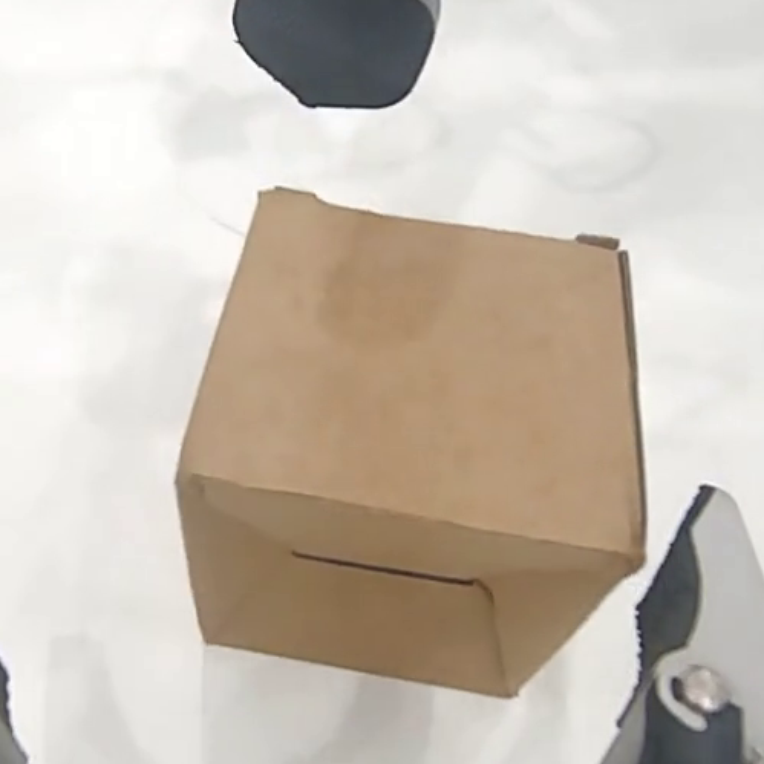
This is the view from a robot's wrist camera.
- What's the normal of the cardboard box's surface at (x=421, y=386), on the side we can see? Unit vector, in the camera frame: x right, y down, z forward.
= [0.10, -0.62, -0.77]
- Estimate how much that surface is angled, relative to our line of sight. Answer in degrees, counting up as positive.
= 39
